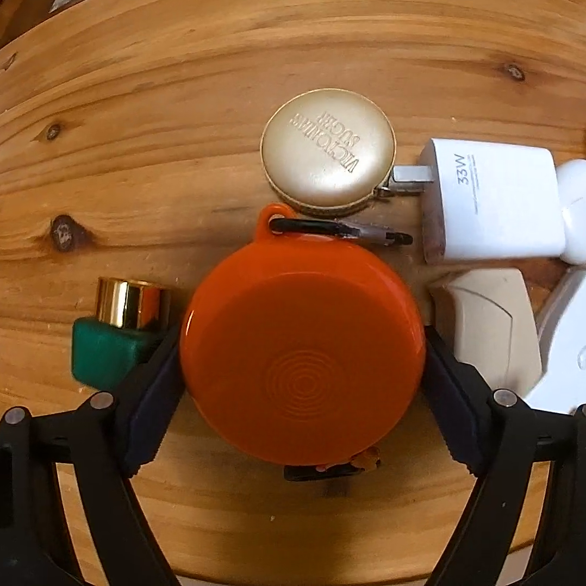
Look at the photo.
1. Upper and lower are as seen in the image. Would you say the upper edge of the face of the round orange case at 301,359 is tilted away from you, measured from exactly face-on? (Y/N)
N
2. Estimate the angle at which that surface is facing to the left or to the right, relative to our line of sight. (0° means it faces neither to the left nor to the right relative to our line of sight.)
1° to the right
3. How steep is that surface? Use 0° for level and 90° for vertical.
12°
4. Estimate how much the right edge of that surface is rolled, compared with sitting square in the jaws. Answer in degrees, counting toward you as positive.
0
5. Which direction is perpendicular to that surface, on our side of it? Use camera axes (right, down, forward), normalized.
x=-0.01, y=0.21, z=-0.98
